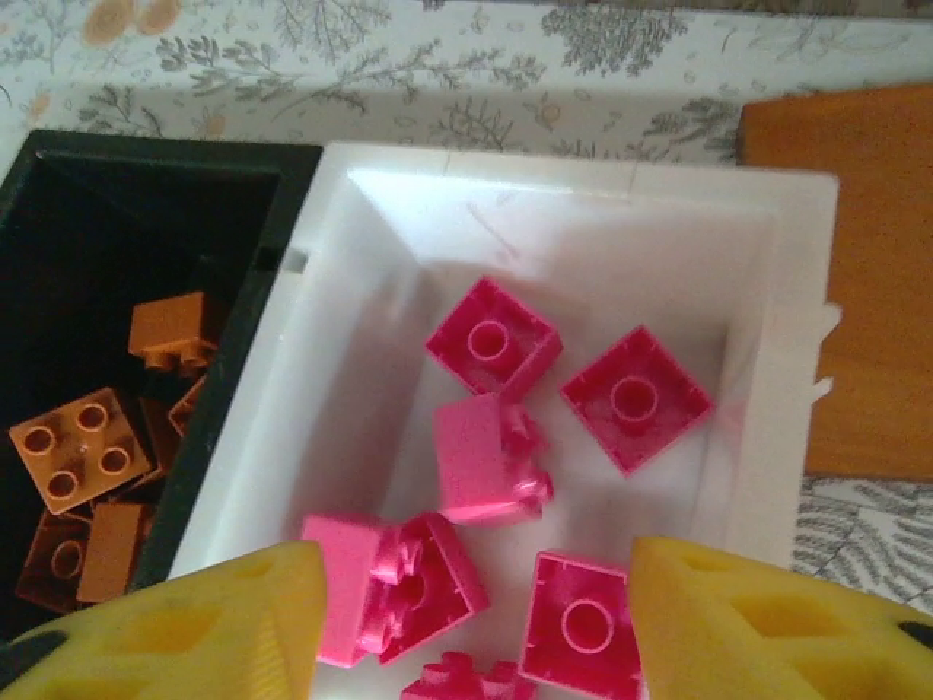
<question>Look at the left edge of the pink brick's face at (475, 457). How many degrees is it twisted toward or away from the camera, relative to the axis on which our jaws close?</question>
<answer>16 degrees away.</answer>
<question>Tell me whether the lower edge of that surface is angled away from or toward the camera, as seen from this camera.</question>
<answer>Toward.</answer>
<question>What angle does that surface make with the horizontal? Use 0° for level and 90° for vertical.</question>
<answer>6 degrees.</answer>
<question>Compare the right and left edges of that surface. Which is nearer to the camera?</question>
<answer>Right.</answer>
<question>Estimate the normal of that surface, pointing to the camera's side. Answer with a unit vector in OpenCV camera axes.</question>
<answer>(-0.29, -0.41, -0.87)</answer>
